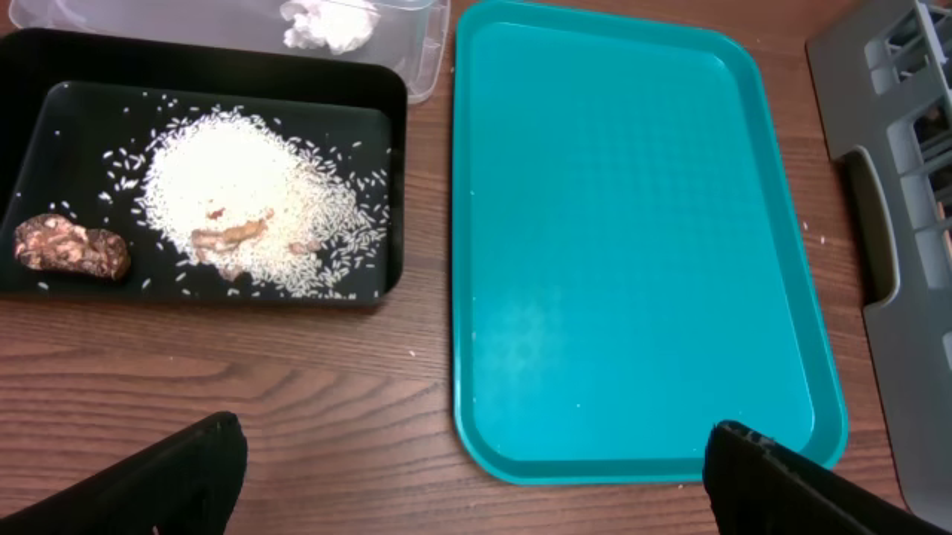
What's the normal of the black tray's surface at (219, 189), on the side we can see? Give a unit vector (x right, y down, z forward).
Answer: (0.19, -0.33, -0.93)
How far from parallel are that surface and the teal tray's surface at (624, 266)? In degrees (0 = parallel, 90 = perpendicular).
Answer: 0°
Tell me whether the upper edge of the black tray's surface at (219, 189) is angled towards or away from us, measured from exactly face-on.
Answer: away
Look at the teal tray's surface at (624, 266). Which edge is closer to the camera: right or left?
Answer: left
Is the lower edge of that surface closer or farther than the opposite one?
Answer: closer
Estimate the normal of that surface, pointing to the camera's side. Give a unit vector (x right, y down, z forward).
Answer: (0.18, -0.33, -0.93)
